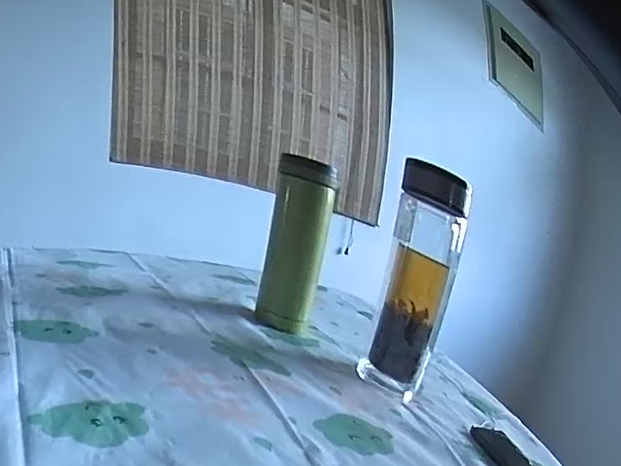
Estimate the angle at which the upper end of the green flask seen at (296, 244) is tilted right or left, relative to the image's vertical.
right by 10 degrees
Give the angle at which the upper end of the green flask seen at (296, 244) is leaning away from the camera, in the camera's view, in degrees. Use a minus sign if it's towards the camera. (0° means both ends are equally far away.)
-3
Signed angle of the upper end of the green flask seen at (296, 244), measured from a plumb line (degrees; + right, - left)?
0
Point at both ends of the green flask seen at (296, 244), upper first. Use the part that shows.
(309, 158) and (278, 331)
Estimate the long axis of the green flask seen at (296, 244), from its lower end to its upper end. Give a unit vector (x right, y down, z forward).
[0.25, -0.97, -0.02]
